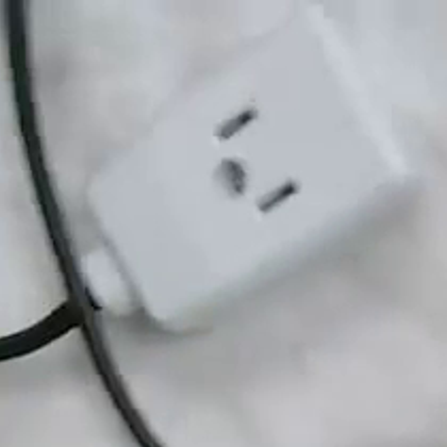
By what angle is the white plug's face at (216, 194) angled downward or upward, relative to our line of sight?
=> up by 1°
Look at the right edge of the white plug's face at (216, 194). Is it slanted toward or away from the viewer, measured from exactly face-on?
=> toward
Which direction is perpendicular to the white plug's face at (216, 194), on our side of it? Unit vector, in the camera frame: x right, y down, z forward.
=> (-0.38, 0.00, -0.93)
